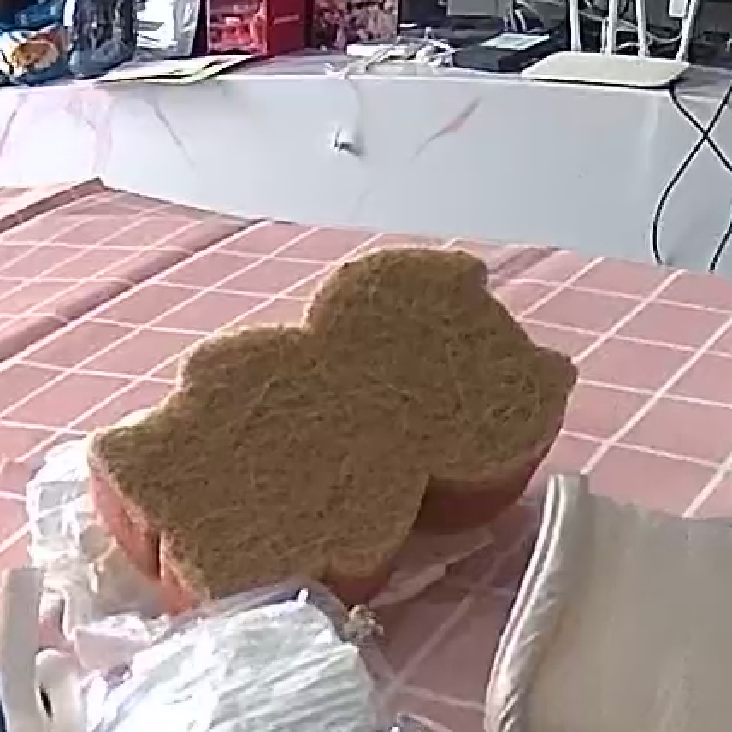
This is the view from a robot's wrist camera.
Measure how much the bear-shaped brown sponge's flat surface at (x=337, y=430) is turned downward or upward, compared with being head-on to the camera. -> 32 degrees upward
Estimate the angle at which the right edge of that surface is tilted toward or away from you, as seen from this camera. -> 8 degrees away from me
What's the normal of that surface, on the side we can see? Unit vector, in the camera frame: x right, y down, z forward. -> (0.14, -0.56, -0.81)
